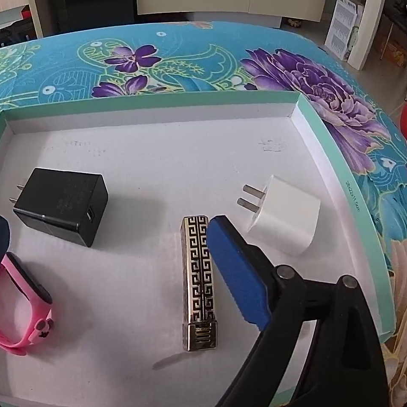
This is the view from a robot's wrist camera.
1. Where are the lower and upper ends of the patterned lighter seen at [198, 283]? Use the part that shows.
[200, 350] and [191, 215]
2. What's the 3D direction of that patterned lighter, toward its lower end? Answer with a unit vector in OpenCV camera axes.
(0.16, 0.88, -0.46)
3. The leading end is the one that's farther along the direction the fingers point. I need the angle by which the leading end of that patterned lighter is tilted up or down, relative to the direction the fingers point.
34° up
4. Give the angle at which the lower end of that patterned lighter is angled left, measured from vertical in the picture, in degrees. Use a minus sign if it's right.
-4
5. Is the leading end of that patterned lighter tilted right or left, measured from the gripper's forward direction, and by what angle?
4° right
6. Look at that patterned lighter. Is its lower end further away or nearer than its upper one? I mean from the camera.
nearer
